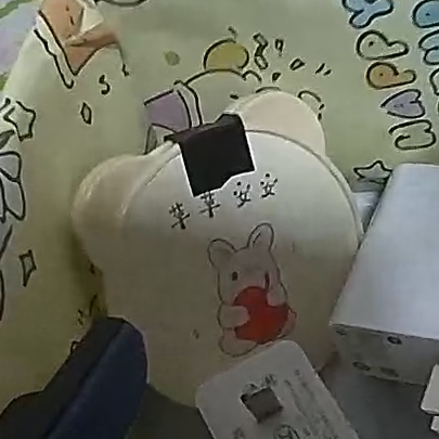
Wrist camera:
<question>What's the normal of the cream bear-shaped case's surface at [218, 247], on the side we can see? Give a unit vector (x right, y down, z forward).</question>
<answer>(0.43, 0.12, -0.89)</answer>
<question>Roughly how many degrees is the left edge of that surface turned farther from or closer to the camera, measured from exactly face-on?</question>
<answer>26° closer to the camera</answer>
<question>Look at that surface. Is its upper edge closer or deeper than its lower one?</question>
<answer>closer</answer>
